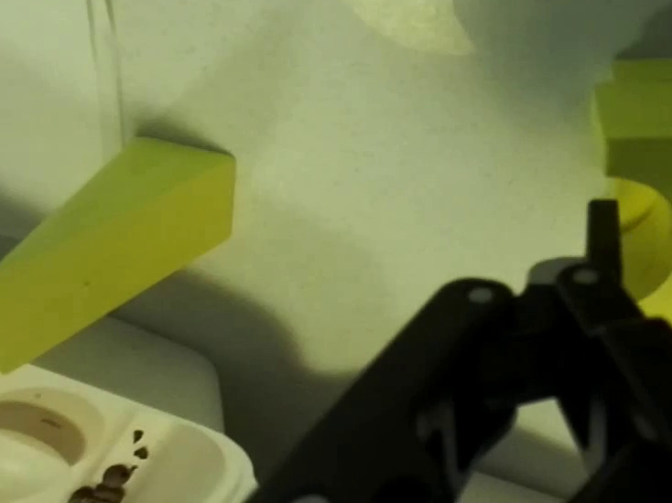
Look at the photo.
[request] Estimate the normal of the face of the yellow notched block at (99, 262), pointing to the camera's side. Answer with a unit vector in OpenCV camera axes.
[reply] [0.81, 0.40, -0.42]
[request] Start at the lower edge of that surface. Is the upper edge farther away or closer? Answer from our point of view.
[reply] Closer
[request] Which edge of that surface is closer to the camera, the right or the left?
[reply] The left edge
